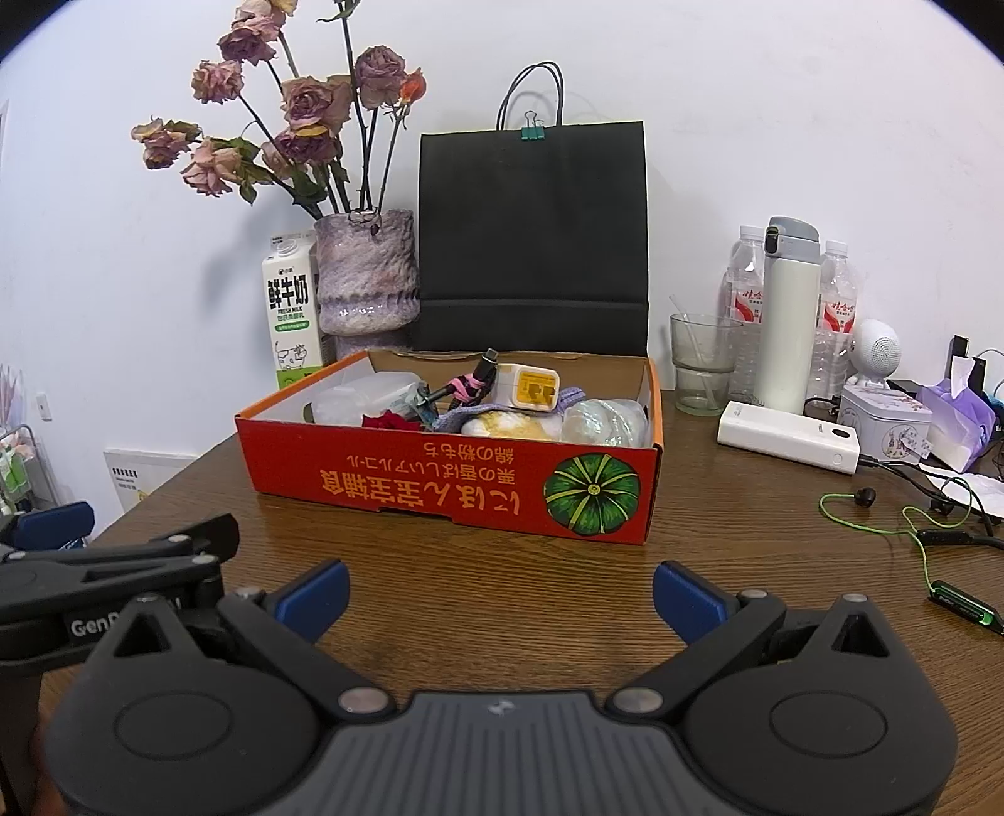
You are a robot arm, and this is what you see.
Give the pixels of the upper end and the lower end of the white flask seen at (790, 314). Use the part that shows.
(793, 218) and (778, 410)
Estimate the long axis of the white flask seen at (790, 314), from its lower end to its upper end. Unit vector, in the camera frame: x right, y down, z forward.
(-0.05, -0.94, -0.34)
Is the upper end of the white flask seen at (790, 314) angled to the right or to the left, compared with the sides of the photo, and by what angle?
To the right by 5°
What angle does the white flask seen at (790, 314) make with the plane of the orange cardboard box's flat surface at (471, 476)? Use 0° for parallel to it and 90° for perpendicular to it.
3°
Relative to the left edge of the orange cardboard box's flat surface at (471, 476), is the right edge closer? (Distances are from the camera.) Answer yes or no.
Yes
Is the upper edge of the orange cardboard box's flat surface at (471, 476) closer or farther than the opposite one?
Closer
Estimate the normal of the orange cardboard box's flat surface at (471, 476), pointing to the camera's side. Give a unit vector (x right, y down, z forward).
(-0.26, 0.39, -0.88)
